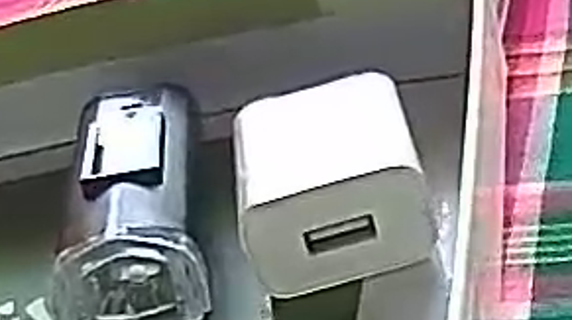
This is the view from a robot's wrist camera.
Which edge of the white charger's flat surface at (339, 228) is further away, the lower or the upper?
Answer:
the lower edge
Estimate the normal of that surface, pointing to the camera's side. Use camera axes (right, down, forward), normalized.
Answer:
[0.10, 0.44, -0.89]
